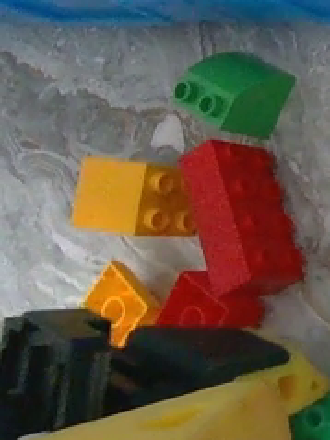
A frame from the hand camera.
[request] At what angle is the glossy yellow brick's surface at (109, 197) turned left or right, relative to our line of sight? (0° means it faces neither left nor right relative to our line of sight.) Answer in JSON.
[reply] {"direction": "left", "degrees": 52}
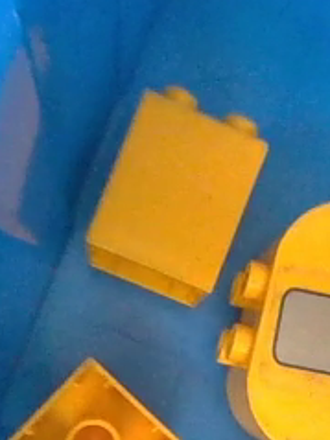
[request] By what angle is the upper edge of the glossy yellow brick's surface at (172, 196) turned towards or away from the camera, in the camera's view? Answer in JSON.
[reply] {"direction": "away", "degrees": 14}
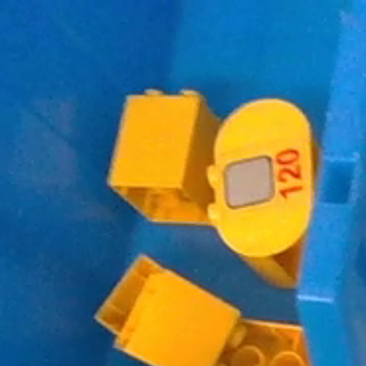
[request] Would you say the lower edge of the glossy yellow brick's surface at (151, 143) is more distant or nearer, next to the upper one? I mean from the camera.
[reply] nearer
